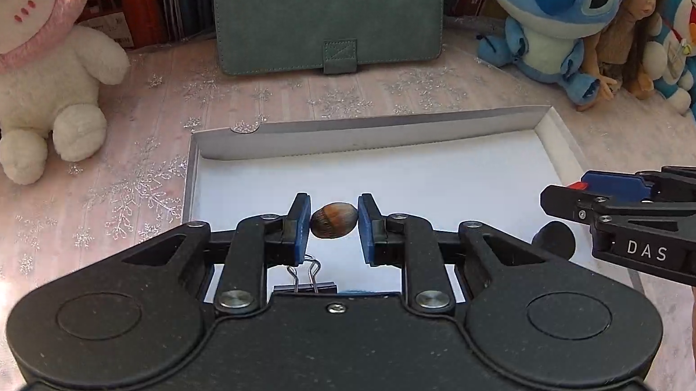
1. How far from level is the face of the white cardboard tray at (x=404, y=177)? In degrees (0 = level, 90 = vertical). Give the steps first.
Normal (right, down, forward): [0.12, -0.45, -0.89]
Up: [0.13, -0.48, -0.87]
Result: 2 degrees
